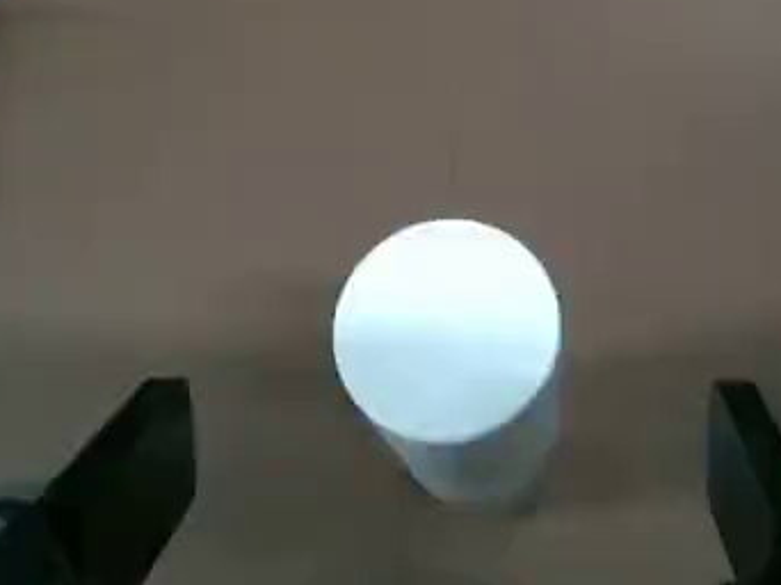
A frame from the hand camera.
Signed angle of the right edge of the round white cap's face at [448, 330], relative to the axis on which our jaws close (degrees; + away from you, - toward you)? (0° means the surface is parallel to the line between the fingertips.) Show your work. Normal (right, down, forward): [-0.16, -0.33, -0.93]
Line between the fingertips: [0.99, 0.01, -0.14]
Result: -2
